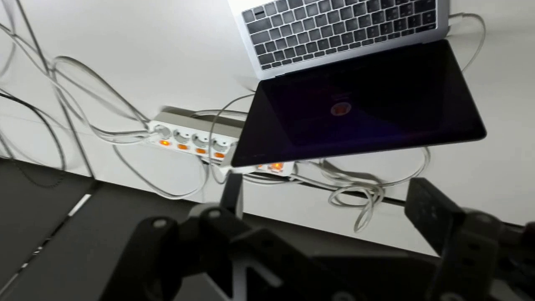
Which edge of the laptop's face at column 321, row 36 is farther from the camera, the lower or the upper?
Lower.
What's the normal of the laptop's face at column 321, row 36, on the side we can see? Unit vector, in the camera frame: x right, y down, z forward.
x=-0.22, y=0.63, z=-0.75
